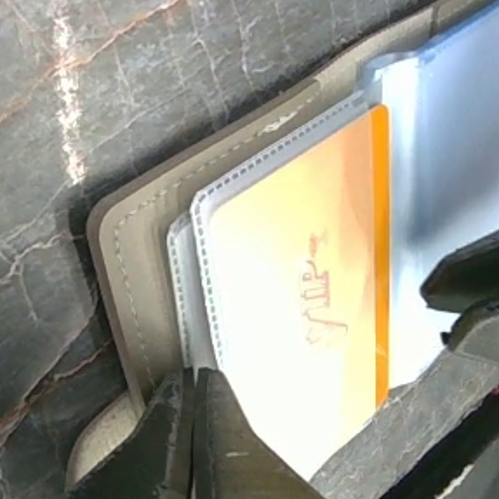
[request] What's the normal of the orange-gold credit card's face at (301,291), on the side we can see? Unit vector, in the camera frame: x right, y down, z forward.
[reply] x=0.73, y=0.27, z=-0.63
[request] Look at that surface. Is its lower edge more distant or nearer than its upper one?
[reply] more distant
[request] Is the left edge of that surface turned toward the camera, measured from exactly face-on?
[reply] yes
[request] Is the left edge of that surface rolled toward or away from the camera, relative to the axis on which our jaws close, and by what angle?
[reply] 44° toward
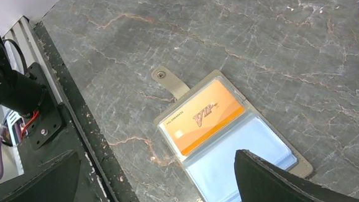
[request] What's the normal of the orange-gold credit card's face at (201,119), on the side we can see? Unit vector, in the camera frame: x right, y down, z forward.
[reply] x=-0.40, y=-0.43, z=-0.81
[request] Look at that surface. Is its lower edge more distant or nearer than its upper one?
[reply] nearer
